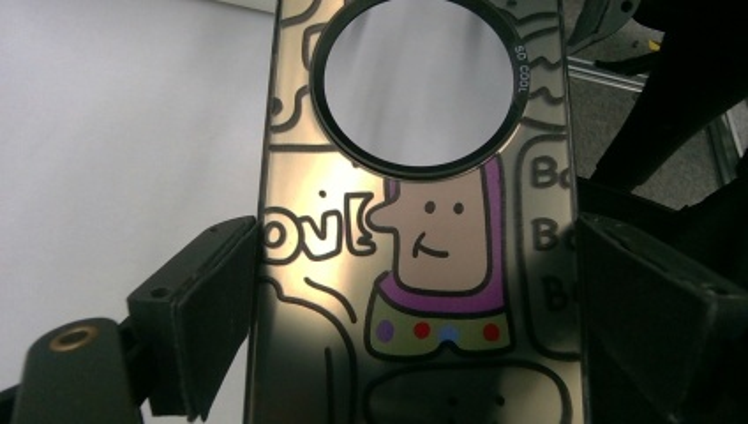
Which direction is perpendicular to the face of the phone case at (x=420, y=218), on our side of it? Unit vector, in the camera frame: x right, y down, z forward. (-0.03, -0.19, -0.98)
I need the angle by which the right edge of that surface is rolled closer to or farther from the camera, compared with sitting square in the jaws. 2° closer to the camera
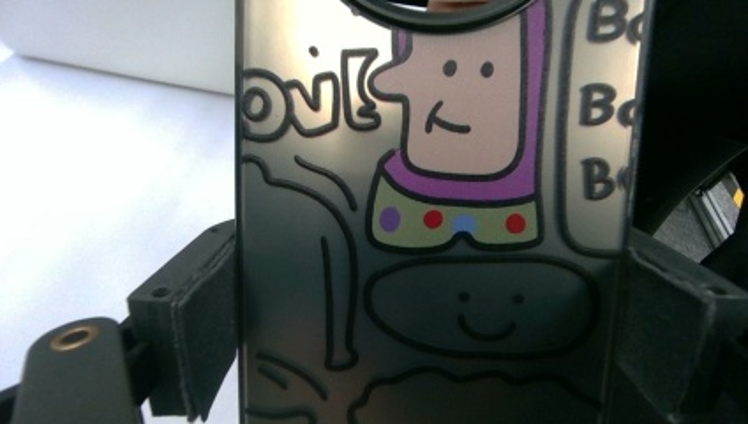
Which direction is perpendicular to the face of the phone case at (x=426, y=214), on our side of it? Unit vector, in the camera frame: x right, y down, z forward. (-0.07, 0.13, -0.99)
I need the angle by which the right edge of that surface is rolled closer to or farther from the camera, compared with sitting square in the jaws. 4° closer to the camera
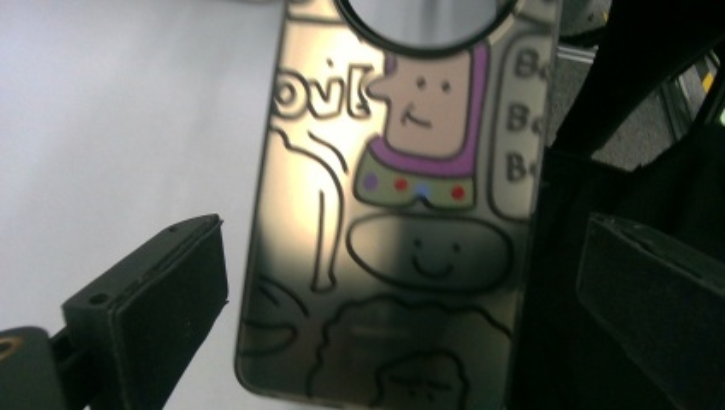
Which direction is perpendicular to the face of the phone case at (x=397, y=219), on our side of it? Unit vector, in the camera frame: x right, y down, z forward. (-0.05, -0.01, -1.00)
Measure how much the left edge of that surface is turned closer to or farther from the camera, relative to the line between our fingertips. 3° farther from the camera
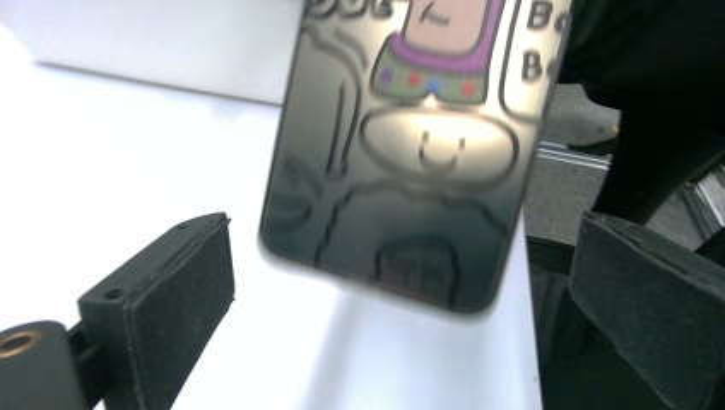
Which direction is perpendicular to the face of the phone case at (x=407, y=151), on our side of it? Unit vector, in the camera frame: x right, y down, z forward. (-0.16, 0.06, -0.99)
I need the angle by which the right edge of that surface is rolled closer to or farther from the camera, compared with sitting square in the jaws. 9° closer to the camera
